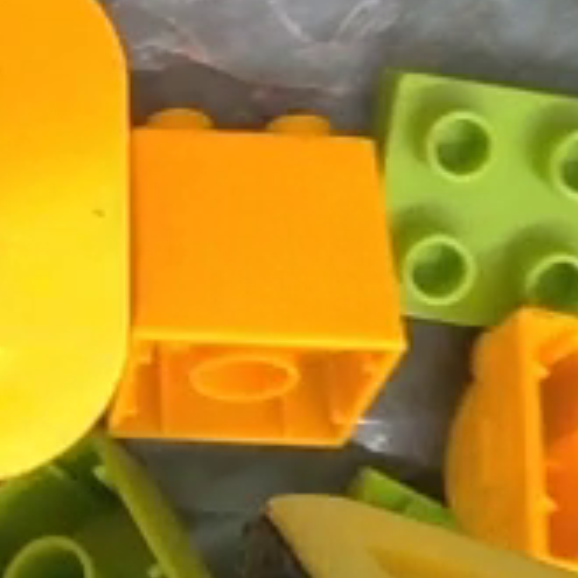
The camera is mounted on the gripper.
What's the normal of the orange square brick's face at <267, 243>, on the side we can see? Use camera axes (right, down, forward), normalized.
x=0.21, y=-0.45, z=-0.87
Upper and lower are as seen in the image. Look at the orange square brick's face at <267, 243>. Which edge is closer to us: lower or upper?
the lower edge
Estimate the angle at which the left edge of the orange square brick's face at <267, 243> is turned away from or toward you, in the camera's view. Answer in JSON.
{"direction": "toward", "degrees": 13}
